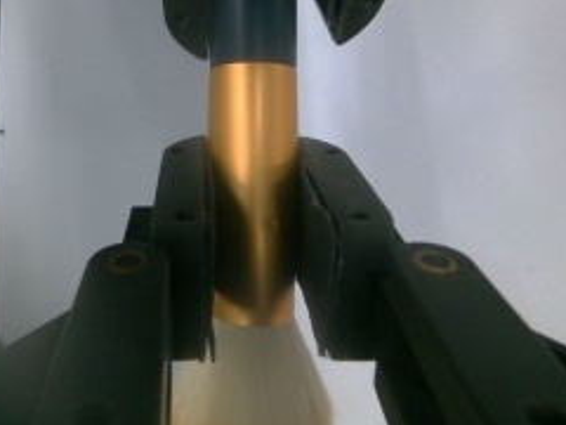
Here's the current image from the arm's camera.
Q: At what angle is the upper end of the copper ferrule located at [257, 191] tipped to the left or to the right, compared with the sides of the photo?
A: 0 deg
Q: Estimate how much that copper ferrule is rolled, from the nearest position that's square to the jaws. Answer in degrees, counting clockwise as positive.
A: 0
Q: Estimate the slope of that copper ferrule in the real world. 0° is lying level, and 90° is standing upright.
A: 11 deg
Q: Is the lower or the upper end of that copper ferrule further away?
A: lower
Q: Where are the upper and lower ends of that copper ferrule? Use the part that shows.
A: [258, 62] and [256, 325]
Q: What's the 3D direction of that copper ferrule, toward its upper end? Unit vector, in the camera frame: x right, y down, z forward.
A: [0.02, -0.98, -0.22]
